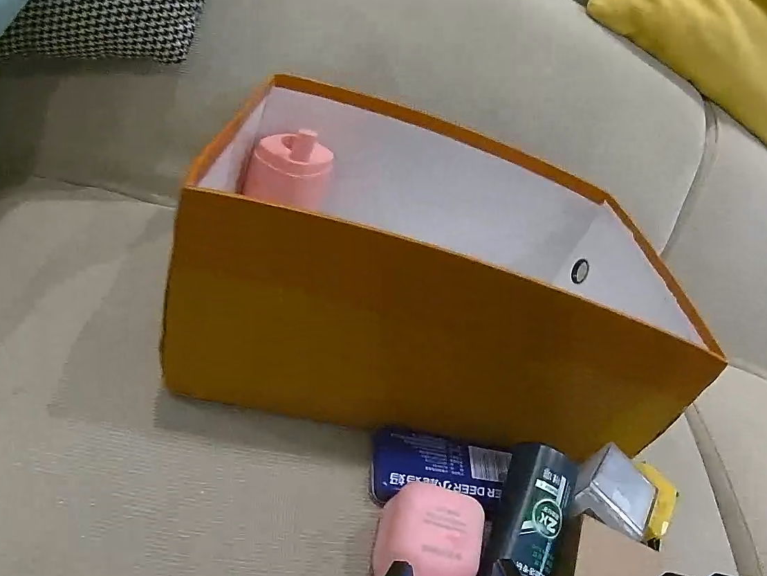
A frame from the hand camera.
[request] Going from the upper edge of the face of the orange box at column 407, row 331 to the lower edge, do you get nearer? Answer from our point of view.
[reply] no
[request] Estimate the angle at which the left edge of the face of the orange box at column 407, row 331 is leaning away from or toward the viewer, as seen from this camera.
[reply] 3 degrees toward
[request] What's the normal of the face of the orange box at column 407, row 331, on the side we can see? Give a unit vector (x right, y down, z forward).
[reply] [0.00, 0.59, -0.81]
